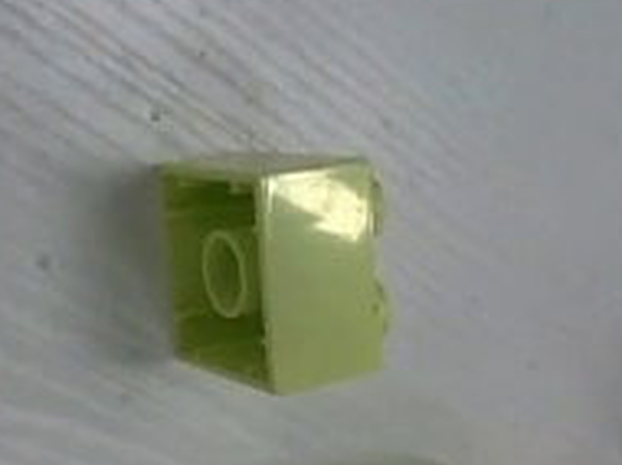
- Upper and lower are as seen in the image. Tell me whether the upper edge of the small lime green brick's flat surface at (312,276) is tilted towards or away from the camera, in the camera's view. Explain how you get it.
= Normal (right, down, forward): (0.54, 0.09, -0.84)
Result: Towards.
